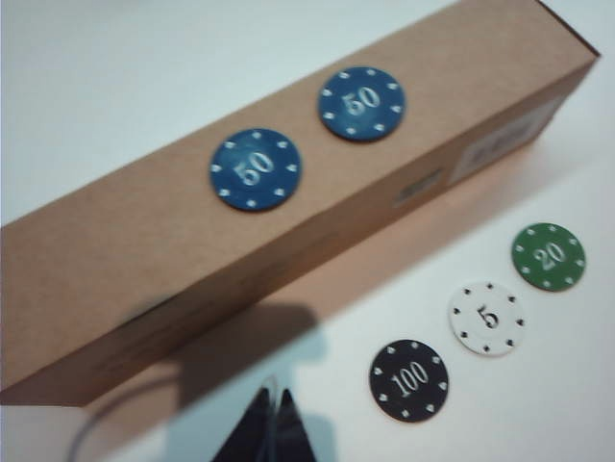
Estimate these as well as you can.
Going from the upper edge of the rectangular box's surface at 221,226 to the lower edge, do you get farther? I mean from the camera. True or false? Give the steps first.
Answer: Normal (right, down, forward): [-0.03, -0.35, -0.94]
Result: false
